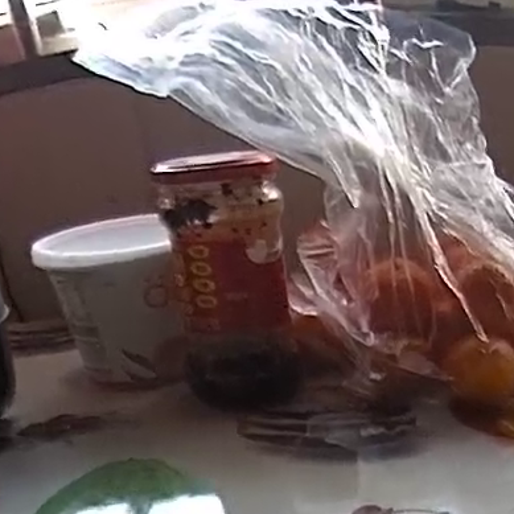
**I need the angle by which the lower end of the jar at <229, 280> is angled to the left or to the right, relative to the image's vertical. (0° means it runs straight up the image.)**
6 degrees right

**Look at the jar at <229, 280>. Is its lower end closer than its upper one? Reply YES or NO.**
NO

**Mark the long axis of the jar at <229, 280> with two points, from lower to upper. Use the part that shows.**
<240, 409> and <215, 153>

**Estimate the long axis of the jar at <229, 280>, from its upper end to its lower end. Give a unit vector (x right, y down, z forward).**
[0.06, 0.97, 0.24]

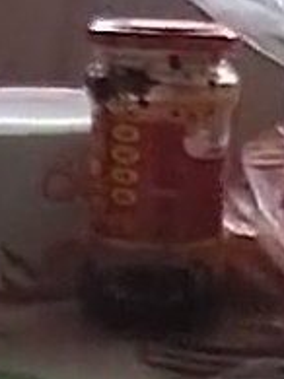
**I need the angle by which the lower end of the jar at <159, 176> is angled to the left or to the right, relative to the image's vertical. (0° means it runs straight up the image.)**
4 degrees left

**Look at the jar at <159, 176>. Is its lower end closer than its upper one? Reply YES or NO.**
NO

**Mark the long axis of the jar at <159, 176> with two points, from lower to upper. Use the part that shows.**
<149, 335> and <170, 19>

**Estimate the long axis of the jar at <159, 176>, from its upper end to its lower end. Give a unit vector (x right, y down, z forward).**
[-0.06, 0.97, 0.22]

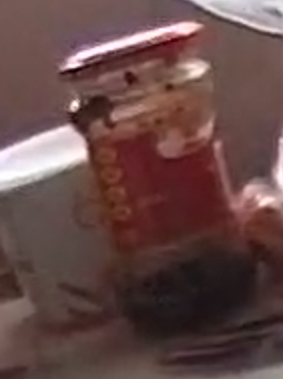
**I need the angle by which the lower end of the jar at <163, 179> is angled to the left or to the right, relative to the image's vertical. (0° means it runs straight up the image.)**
12 degrees right

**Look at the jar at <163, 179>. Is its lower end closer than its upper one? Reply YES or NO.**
NO

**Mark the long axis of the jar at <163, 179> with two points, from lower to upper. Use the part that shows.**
<197, 326> and <132, 33>

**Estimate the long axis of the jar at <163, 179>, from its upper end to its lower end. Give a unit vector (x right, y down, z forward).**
[0.25, 0.94, 0.21]

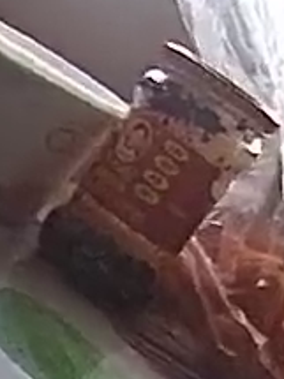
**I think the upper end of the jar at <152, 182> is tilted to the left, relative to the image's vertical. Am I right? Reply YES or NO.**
NO

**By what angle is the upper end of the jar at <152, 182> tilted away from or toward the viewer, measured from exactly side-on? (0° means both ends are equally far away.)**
8 degrees toward

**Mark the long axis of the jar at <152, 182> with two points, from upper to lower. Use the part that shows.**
<227, 77> and <75, 288>

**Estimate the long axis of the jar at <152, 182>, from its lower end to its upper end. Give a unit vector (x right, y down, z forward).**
[0.58, -0.80, -0.14]

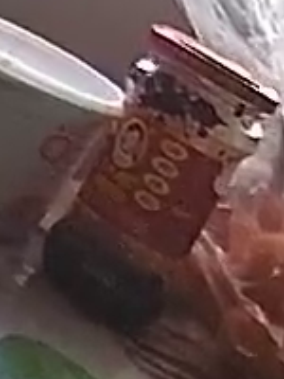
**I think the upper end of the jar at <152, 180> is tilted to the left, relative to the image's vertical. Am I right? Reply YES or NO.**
NO

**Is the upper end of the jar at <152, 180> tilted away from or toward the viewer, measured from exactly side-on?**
toward

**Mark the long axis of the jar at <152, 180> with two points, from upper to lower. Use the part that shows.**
<217, 52> and <84, 307>

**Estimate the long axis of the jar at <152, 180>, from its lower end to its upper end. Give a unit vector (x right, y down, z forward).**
[0.48, -0.85, -0.23]

